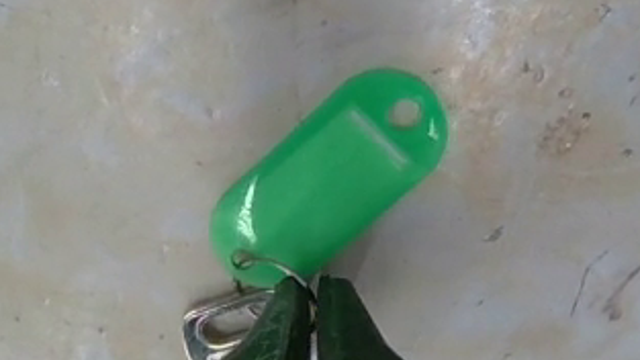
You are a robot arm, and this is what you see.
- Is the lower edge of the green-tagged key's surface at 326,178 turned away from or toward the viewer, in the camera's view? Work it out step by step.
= Normal (right, down, forward): x=-0.03, y=0.43, z=-0.90
Result: away from the viewer
